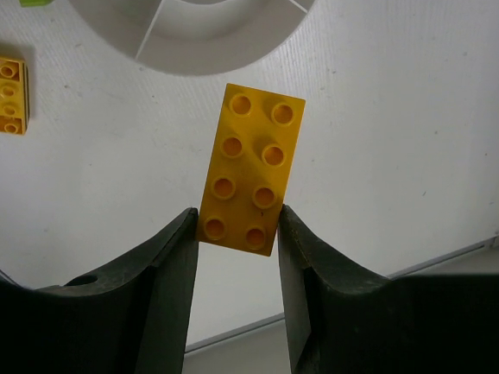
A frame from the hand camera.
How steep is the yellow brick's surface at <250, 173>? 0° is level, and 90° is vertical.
36 degrees

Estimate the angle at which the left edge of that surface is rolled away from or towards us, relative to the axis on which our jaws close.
2 degrees away

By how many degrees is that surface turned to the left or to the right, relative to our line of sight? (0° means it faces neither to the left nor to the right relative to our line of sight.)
2 degrees left

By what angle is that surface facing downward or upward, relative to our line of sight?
3 degrees down

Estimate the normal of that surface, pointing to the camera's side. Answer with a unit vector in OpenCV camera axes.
(-0.04, 0.10, -0.99)

